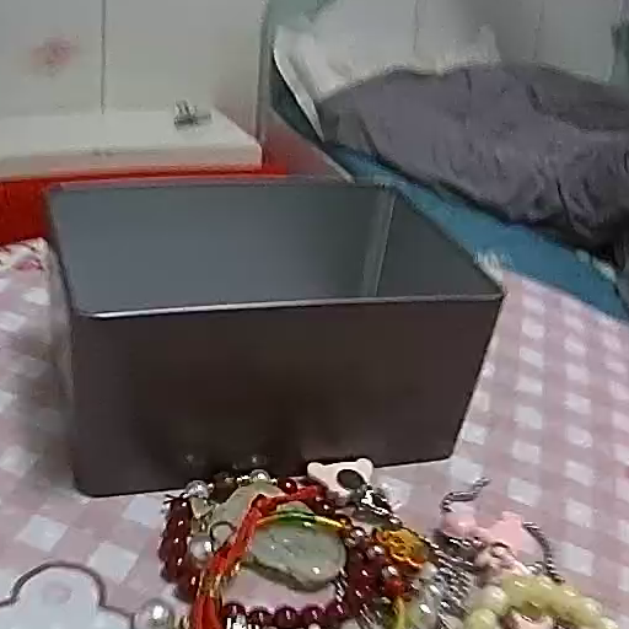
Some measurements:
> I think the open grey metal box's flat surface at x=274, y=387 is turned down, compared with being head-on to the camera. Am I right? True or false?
true
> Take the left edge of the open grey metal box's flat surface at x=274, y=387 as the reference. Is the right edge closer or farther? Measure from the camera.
farther
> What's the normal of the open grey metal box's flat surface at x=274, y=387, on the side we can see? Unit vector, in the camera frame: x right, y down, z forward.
x=0.36, y=0.52, z=-0.77
